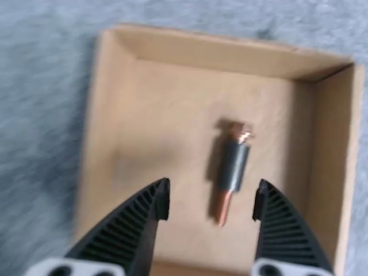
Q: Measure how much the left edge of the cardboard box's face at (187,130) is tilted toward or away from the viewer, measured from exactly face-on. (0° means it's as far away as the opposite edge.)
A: 1 deg away
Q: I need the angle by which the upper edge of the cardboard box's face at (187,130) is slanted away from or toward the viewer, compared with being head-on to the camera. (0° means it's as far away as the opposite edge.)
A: 5 deg away
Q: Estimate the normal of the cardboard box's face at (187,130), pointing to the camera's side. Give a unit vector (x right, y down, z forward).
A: [-0.03, -0.06, -1.00]
